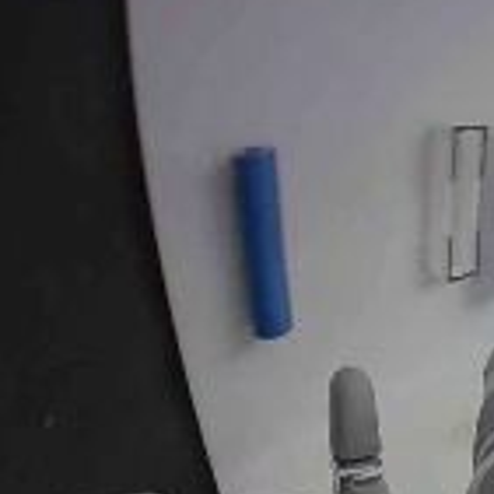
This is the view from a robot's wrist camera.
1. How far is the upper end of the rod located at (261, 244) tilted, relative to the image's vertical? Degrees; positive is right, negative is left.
-6
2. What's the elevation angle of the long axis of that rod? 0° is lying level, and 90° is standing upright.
1 deg
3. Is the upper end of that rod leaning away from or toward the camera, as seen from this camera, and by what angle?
Toward by 18 deg
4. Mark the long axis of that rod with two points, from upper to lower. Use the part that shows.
(252, 148) and (273, 339)
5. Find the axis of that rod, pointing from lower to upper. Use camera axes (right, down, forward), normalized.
(-0.16, -0.94, -0.30)
